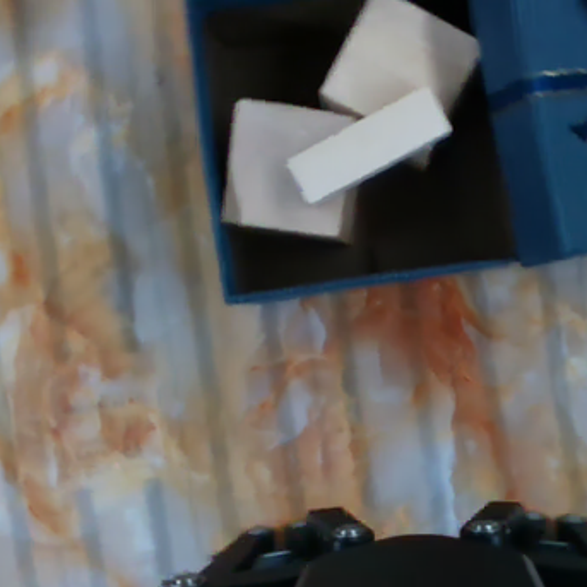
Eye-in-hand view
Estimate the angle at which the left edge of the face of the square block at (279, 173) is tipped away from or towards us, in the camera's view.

Away from us by 11°

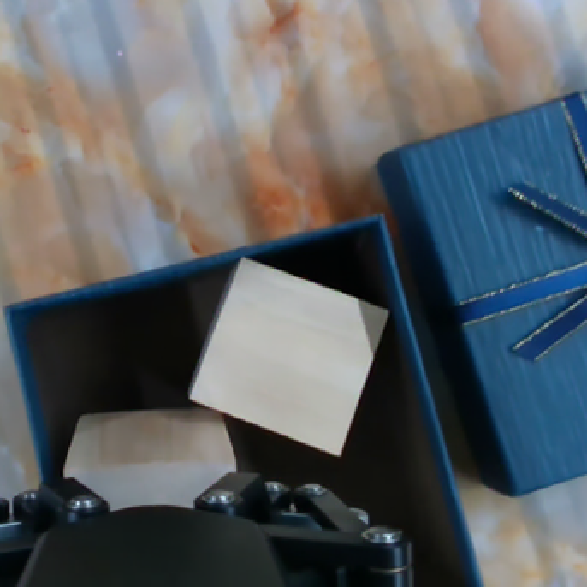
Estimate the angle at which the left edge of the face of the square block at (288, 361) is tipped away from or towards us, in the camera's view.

Towards us by 7°

